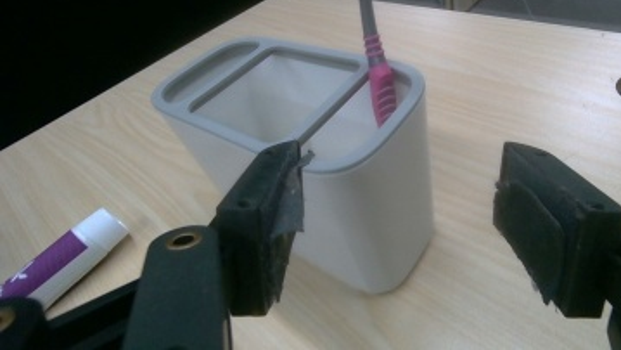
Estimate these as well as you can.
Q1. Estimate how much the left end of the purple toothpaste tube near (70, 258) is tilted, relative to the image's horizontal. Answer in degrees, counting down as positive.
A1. 40

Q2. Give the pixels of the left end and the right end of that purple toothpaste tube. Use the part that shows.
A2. (14, 305) and (116, 219)

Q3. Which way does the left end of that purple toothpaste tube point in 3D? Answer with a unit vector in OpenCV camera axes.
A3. (-0.64, 0.69, -0.33)

